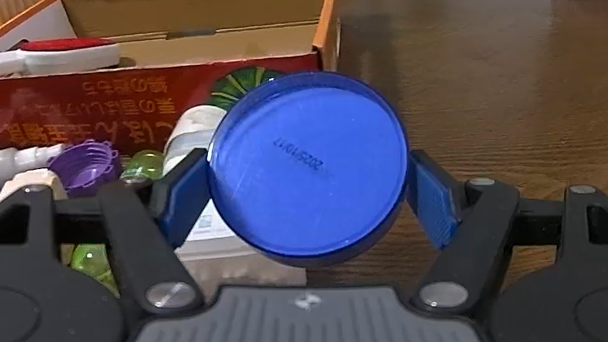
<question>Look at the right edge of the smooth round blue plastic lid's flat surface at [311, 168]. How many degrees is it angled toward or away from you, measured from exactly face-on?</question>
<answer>toward me by 6 deg</answer>
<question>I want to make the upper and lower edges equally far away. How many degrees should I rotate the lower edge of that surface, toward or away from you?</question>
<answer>turn it away from me by 27 deg</answer>
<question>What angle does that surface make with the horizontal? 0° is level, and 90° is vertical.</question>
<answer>24 deg</answer>
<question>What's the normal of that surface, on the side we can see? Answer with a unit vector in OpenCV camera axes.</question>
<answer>[-0.10, -0.45, -0.89]</answer>
